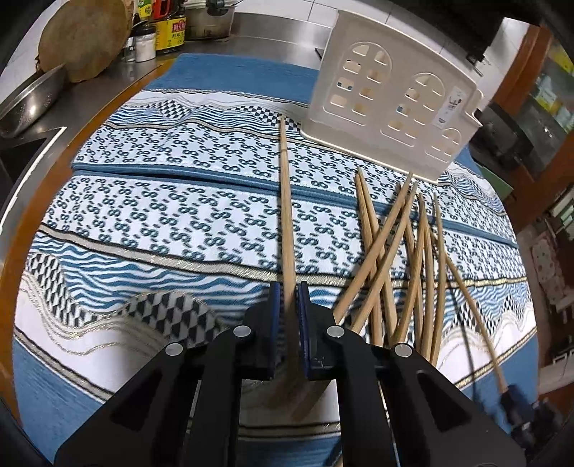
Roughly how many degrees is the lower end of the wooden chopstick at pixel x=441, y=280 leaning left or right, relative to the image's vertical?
left by 1 degree

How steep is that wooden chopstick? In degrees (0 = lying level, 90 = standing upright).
3 degrees

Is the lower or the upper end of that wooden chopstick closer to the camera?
the lower end

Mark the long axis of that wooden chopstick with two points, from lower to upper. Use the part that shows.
x=432, y=366 and x=435, y=193

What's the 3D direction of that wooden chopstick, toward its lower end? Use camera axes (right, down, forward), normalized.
[-0.41, 0.71, -0.58]

